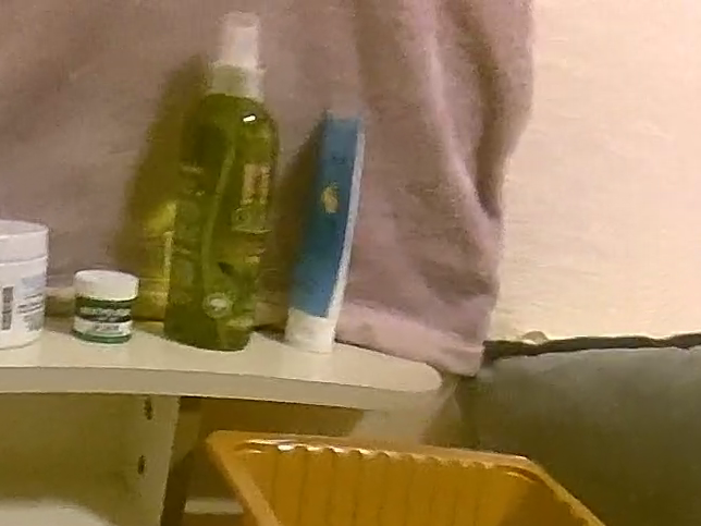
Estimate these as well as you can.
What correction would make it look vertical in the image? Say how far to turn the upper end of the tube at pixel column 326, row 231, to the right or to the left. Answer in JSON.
{"turn": "left", "degrees": 9}

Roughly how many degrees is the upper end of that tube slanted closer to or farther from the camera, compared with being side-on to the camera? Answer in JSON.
{"direction": "none", "degrees": 0}

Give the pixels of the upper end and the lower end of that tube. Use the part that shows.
column 344, row 114 and column 305, row 350

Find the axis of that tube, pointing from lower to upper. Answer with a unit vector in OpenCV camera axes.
[0.21, -0.98, -0.03]

